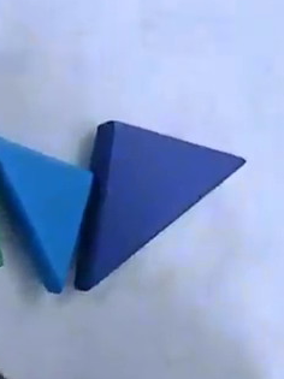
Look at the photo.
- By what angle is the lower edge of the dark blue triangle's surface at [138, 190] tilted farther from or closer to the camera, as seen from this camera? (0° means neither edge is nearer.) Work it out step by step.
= Normal (right, down, forward): x=0.58, y=-0.05, z=-0.82
Result: Closer by 3°
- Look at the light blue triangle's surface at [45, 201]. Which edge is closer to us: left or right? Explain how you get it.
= Normal (right, down, forward): x=0.61, y=-0.06, z=-0.79
Result: Left
